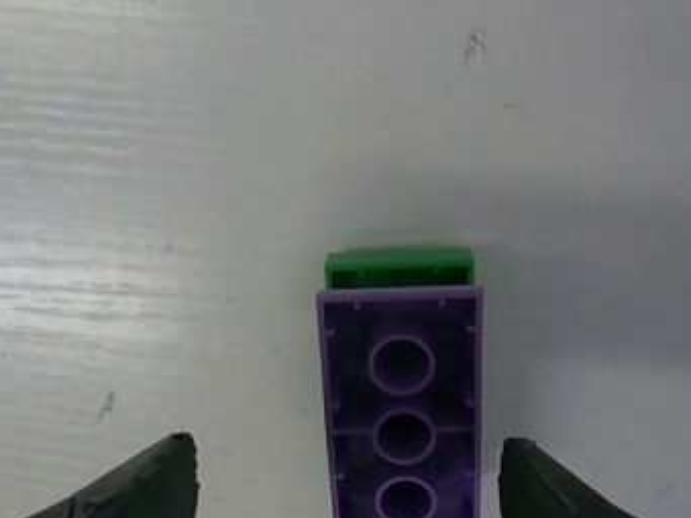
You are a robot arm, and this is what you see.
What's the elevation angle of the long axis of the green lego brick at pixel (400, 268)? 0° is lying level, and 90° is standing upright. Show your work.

Ends: right (473, 266); left (326, 270)
Axis, left to right (right, down, forward): [0.99, -0.03, -0.12]
Up: [-0.06, 0.30, -0.95]
Result: 2 deg

